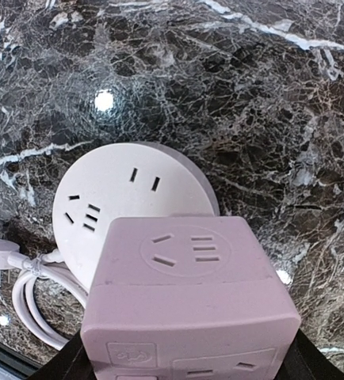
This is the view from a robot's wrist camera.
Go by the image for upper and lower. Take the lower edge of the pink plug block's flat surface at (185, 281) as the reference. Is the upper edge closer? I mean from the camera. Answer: No.
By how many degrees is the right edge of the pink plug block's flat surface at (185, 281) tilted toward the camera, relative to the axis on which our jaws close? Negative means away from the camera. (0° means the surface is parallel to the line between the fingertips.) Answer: -3
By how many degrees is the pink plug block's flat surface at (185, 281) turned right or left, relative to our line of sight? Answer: 3° right.
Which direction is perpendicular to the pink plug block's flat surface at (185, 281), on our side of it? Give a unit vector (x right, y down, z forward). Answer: [0.02, -0.91, -0.41]
